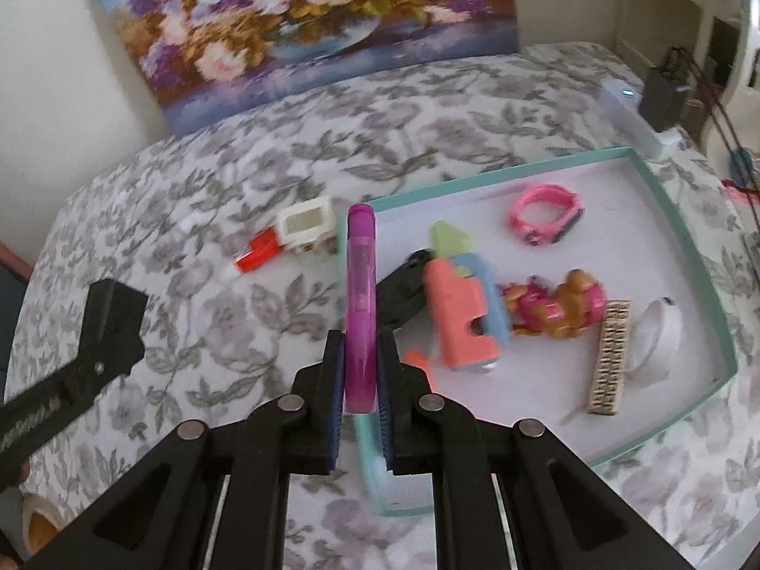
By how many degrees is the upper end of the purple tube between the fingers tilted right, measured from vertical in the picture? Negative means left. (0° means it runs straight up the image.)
1
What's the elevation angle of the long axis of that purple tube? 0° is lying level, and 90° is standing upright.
6 deg
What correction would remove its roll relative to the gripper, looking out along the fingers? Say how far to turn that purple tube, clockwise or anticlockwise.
Turn it 1 deg anticlockwise
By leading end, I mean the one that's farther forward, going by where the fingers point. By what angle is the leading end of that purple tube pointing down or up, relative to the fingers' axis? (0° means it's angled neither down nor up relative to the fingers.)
51 deg up
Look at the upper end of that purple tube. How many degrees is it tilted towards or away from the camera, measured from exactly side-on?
16 deg away from the camera
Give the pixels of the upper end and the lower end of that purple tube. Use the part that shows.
(360, 203) and (359, 413)
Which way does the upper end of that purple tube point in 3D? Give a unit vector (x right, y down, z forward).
x=-0.01, y=-0.95, z=0.31
